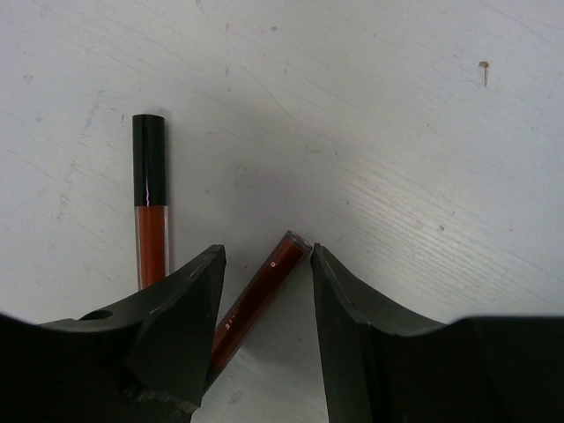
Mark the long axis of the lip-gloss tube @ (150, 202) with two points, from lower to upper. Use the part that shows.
(153, 287) and (148, 114)

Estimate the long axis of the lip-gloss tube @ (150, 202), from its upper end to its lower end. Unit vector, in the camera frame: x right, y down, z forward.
x=0.00, y=1.00, z=0.08

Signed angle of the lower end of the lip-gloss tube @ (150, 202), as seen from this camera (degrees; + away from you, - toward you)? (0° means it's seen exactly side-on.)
3

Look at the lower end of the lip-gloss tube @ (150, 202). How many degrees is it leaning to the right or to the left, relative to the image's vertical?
2° right.

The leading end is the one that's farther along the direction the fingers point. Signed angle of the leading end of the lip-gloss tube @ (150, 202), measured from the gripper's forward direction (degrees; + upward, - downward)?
45

